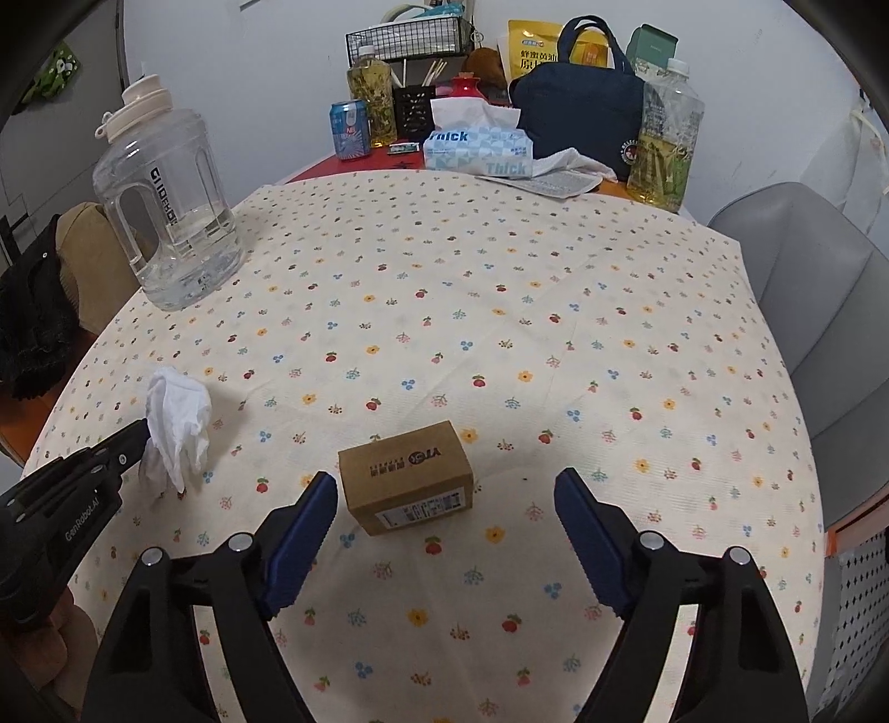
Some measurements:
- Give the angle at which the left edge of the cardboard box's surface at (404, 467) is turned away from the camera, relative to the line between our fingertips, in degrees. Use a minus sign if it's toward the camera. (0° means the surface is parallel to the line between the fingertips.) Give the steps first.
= Normal (right, down, forward): (-0.04, -0.67, -0.74)
Line between the fingertips: (1.00, 0.00, 0.00)
Result: 3
